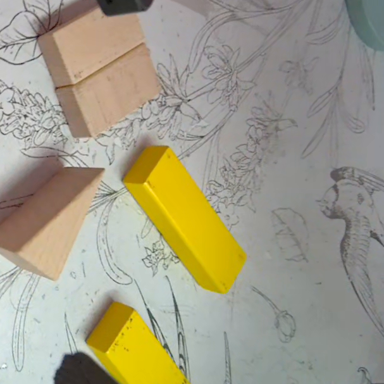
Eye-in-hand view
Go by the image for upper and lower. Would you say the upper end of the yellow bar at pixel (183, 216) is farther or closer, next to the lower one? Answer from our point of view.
Closer.
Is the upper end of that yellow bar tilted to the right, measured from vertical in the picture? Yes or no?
No.
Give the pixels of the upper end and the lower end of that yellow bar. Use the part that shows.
(137, 153) and (235, 288)
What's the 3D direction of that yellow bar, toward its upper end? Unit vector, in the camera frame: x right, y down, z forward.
(-0.41, -0.68, -0.60)
